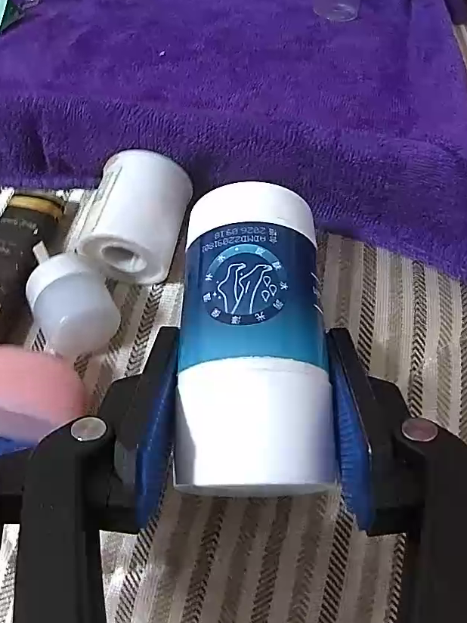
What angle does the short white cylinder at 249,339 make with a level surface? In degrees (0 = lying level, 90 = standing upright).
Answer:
3°
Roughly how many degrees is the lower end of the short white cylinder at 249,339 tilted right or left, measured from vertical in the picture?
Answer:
1° right
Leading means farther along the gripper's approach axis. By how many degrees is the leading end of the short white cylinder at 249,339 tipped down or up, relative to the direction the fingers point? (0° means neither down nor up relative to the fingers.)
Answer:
40° up
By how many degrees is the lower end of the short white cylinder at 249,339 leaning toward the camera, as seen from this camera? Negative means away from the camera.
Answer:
23
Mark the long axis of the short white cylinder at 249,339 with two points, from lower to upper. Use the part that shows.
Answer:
251,495 and 247,182
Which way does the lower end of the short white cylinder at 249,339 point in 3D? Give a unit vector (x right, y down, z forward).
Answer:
[-0.01, 0.91, -0.41]
